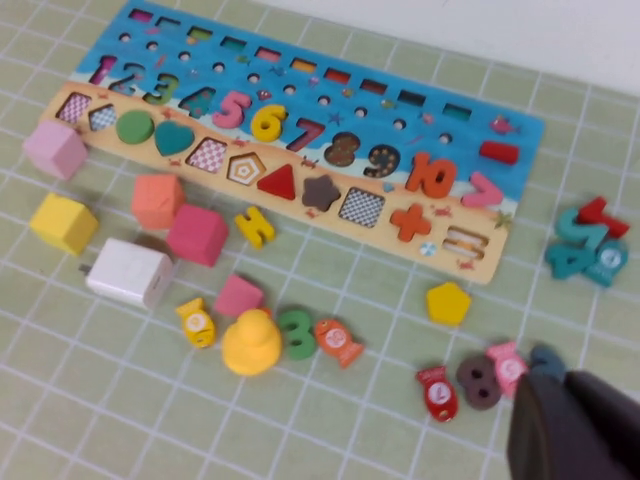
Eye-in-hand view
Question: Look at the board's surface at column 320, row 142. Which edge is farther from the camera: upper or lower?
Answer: the upper edge

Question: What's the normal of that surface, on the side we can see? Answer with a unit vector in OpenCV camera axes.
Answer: (0.01, -0.45, -0.89)

